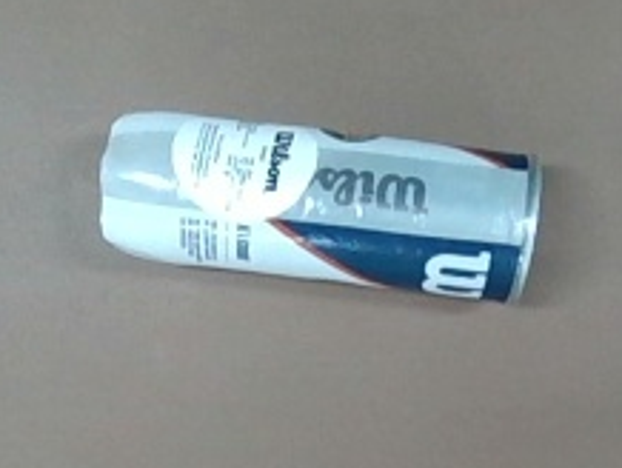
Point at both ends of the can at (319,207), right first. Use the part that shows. (535,231) and (99,183)
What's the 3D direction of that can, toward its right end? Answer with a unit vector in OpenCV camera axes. x=0.99, y=0.11, z=-0.05
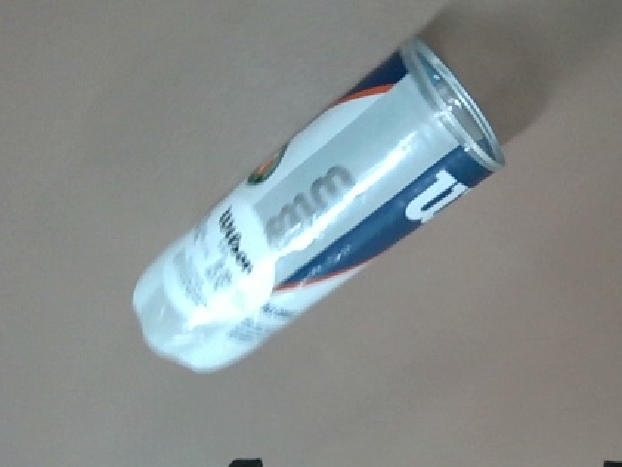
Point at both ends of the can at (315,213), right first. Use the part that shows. (464,87) and (154,351)
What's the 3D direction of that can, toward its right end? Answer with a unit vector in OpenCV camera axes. x=0.67, y=-0.58, z=-0.46
